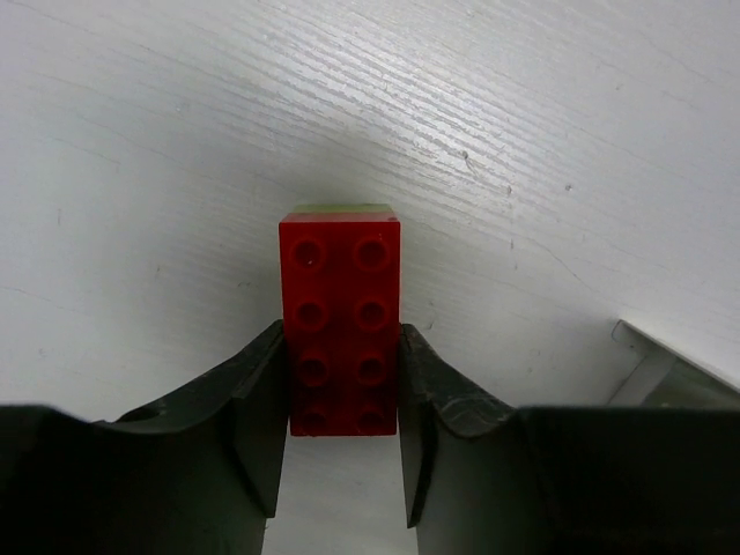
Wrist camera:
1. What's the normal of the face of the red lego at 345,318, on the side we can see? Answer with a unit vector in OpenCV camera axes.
x=-0.01, y=0.26, z=-0.97
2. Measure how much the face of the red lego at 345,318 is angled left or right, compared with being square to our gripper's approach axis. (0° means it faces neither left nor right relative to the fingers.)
1 degree left
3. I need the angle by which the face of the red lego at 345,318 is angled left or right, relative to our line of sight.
4 degrees left
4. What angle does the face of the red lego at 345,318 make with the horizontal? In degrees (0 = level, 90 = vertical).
3 degrees
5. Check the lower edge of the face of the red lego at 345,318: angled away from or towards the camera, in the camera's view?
Away from the camera
